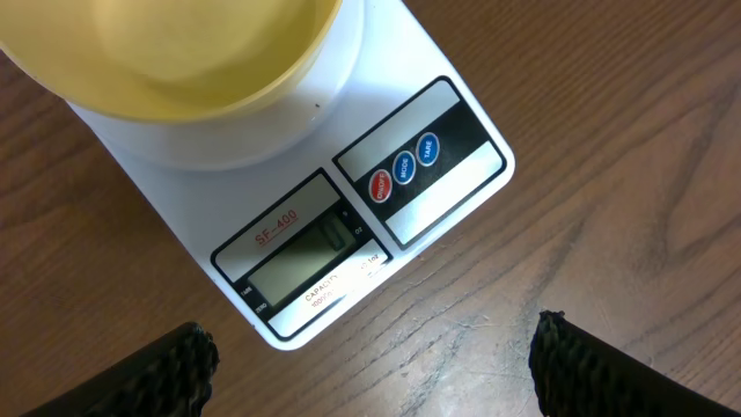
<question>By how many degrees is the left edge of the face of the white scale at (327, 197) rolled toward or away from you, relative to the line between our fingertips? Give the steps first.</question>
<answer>Normal (right, down, forward): (0.09, 0.06, -0.99)
Line between the fingertips: (1.00, 0.01, -0.01)
Result: 6 deg toward</answer>
